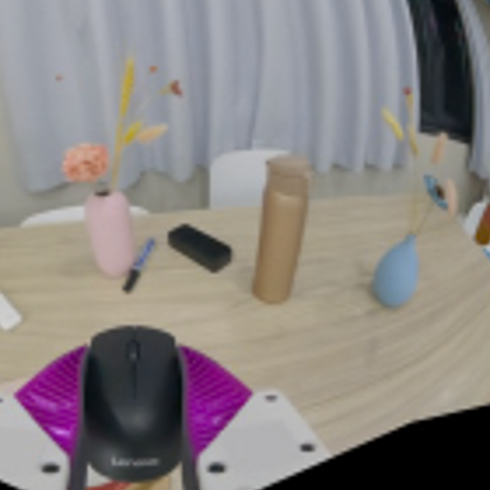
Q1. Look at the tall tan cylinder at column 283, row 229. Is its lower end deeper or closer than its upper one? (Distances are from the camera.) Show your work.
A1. Ends: lower column 270, row 303; upper column 290, row 155
Axis, upper to lower (right, down, forward): [-0.06, 0.83, 0.55]
Result: deeper

